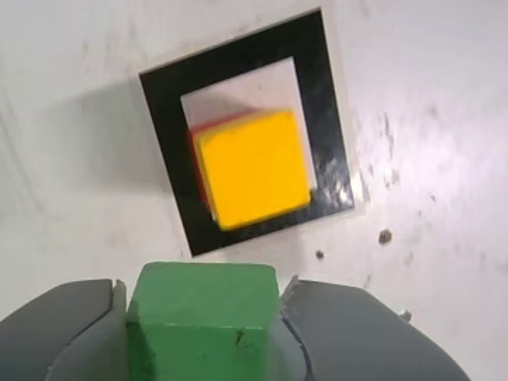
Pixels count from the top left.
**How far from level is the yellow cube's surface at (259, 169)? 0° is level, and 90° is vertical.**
4 degrees

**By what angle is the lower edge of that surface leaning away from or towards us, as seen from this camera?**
4 degrees away

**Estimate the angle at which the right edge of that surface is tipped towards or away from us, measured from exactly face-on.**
7 degrees away

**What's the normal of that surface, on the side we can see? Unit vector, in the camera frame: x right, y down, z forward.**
[0.12, 0.10, -0.99]

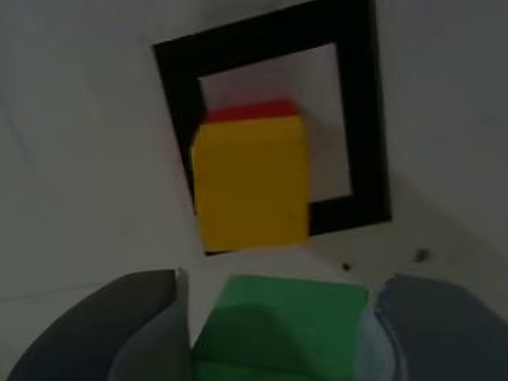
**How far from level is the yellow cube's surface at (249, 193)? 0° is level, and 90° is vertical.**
4 degrees

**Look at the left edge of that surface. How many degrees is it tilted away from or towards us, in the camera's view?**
4 degrees away

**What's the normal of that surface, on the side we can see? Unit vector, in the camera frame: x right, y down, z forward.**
[-0.06, 0.24, -0.97]

